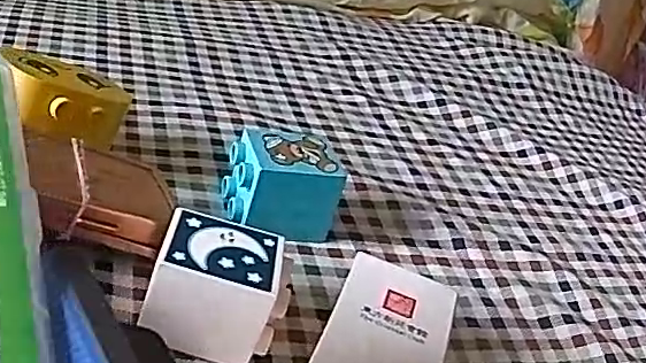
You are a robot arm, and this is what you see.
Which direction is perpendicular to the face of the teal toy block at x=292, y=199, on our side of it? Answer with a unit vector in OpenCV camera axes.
x=0.29, y=0.51, z=-0.81
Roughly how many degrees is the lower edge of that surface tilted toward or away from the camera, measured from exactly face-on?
33 degrees away.
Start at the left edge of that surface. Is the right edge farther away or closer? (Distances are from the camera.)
Farther away.
